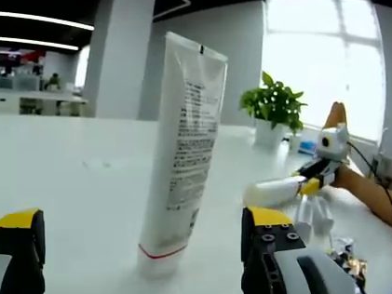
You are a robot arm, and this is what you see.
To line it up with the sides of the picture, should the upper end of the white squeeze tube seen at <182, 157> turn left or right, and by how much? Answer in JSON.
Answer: {"turn": "left", "degrees": 9}
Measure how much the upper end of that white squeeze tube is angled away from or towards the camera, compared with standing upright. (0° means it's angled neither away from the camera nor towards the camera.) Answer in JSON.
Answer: {"direction": "away", "degrees": 3}
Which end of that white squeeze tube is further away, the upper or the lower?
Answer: Lower
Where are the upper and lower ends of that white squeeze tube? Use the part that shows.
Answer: <195, 34> and <155, 277>
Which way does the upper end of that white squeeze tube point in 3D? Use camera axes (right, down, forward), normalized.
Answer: (0.15, -0.97, -0.17)
